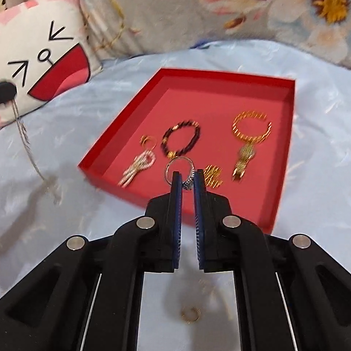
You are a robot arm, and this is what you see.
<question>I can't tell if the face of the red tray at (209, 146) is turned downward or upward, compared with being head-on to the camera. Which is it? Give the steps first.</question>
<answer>Normal (right, down, forward): (-0.22, -0.53, -0.82)
Result: up</answer>
